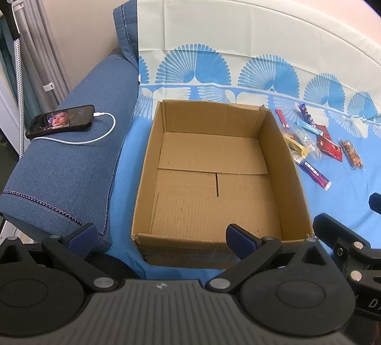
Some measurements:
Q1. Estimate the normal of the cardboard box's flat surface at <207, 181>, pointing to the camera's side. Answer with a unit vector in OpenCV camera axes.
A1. (0.05, -0.63, -0.78)

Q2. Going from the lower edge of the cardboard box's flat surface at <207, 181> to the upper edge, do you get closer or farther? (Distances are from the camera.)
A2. farther

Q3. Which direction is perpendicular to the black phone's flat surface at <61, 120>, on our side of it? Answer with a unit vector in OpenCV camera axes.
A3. (0.12, -0.60, -0.79)

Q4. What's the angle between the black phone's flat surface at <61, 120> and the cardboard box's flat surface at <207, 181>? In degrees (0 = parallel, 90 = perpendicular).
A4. 5°

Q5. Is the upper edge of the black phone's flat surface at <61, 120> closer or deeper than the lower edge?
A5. deeper

